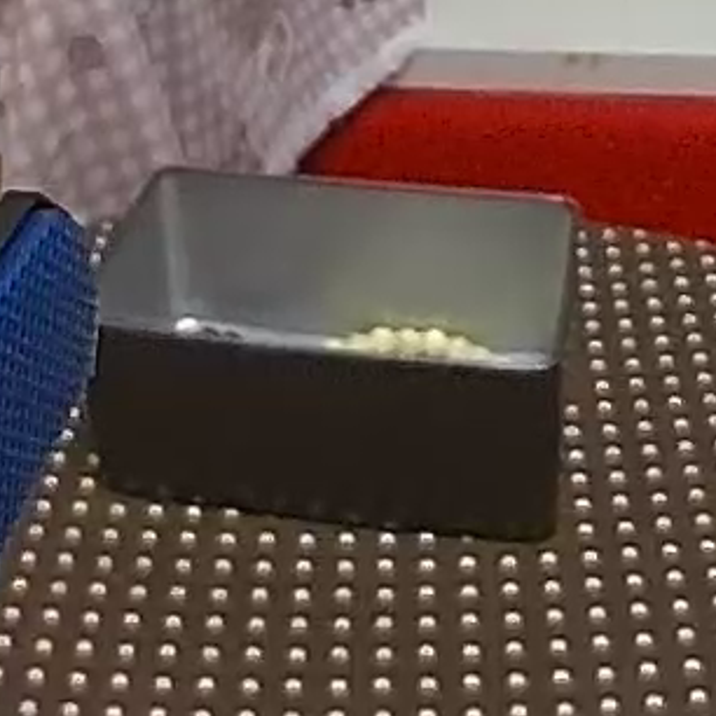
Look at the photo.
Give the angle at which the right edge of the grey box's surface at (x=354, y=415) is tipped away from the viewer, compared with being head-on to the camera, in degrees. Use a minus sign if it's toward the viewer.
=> -14
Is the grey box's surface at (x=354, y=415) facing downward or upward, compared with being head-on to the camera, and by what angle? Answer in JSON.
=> {"direction": "down", "degrees": 40}
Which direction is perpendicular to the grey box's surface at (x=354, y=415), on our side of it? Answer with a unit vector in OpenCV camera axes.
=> (-0.18, 0.60, -0.78)
